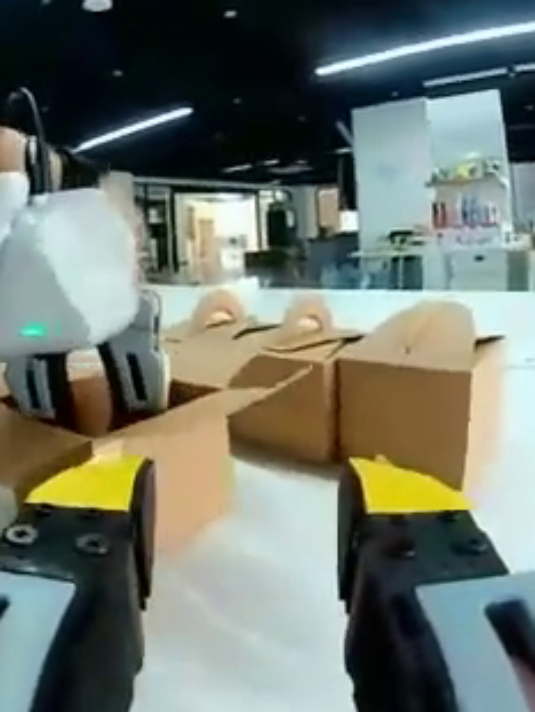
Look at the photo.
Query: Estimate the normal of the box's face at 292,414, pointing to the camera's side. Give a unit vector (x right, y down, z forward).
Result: [-0.61, 0.25, -0.75]
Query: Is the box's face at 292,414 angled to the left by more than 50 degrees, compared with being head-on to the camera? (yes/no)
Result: No.
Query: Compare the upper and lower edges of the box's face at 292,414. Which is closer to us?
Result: Upper.
